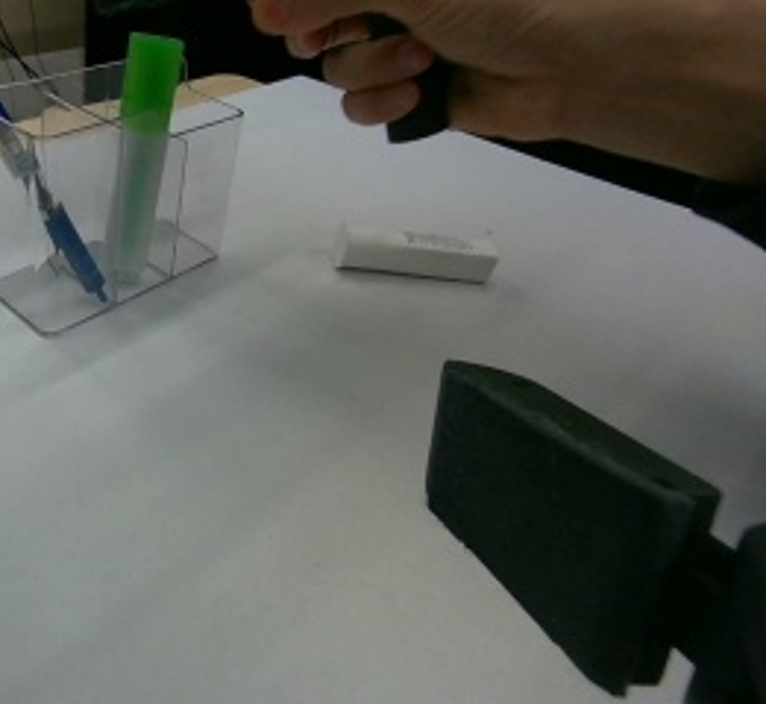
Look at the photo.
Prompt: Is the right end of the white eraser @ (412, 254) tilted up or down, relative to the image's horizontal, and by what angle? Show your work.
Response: Ends: right (497, 263); left (333, 246)
Result: down by 6°

